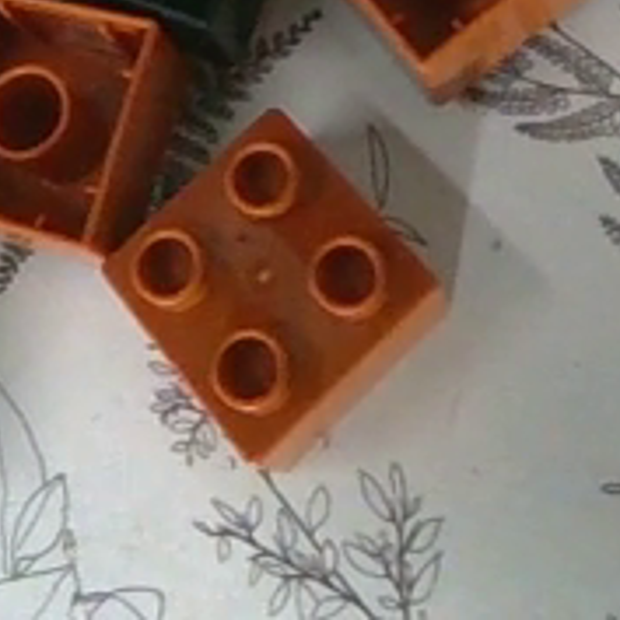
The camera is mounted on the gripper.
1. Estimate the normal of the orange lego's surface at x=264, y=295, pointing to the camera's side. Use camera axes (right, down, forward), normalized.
(-0.16, -0.15, -0.97)
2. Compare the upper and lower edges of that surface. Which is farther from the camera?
The upper edge.
